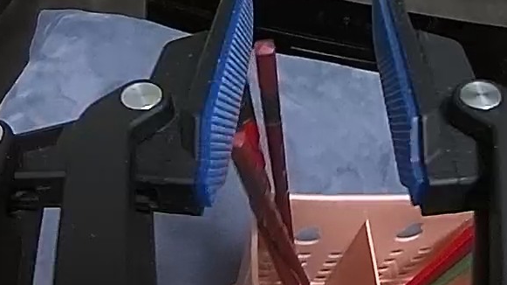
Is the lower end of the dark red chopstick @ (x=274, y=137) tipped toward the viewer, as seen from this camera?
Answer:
No
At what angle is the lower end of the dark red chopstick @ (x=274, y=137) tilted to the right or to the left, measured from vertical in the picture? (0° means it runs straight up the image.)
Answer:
Right by 7 deg
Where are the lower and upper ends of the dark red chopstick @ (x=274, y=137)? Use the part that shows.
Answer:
(x=286, y=232) and (x=264, y=40)
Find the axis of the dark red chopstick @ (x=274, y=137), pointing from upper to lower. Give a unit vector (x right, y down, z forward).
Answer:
x=0.09, y=0.66, z=0.75
